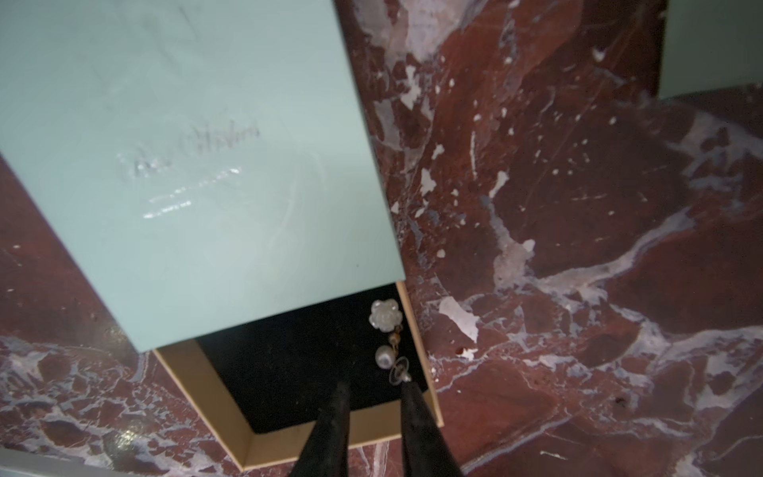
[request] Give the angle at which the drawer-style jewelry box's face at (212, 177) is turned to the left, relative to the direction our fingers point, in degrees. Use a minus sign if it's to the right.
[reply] 0
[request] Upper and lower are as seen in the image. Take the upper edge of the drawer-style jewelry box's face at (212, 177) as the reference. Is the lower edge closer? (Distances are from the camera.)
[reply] No.
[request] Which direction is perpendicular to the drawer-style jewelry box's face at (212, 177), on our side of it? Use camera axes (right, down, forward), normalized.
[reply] (0.02, 0.33, -0.94)
